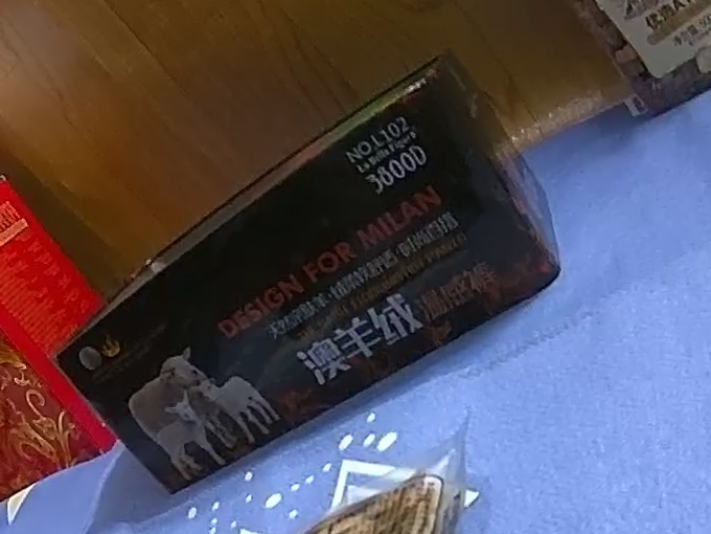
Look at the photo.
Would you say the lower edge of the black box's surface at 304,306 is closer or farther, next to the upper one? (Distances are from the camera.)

Farther.

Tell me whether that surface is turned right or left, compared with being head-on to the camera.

Left.

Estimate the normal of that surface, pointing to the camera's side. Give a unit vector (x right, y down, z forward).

[-0.16, 0.36, -0.92]

